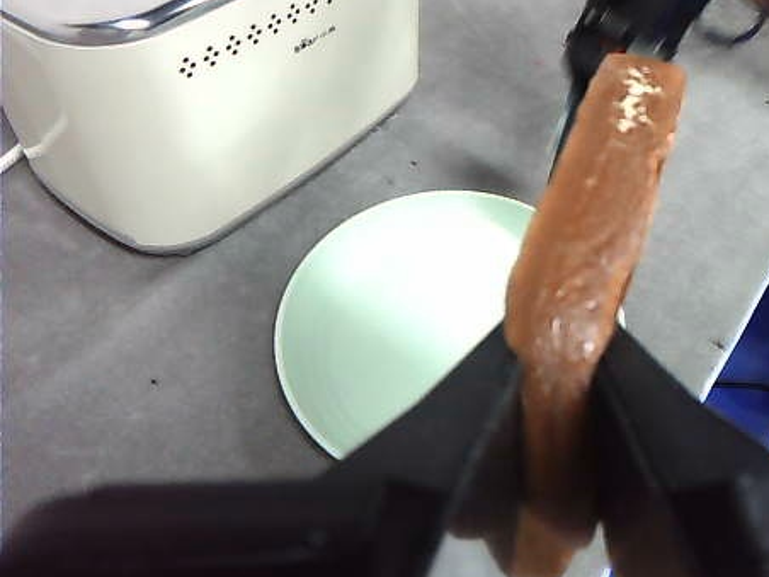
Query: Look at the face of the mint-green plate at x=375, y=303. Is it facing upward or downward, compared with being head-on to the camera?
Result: up
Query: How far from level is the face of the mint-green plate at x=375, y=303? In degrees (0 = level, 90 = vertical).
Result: 7 deg
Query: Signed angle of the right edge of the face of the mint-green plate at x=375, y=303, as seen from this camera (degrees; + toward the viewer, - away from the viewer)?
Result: 0
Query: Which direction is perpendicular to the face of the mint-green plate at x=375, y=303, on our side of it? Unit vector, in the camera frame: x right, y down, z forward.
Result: [0.01, -0.48, -0.88]
